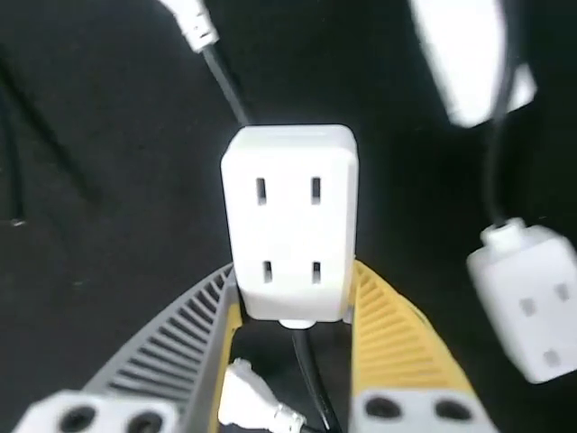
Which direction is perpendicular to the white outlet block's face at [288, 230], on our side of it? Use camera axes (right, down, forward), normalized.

x=-0.06, y=0.46, z=-0.89

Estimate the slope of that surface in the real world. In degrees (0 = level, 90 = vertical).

20°

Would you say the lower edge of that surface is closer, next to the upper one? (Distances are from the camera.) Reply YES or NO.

NO

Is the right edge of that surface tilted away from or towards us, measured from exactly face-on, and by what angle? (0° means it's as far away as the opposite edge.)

towards by 4°

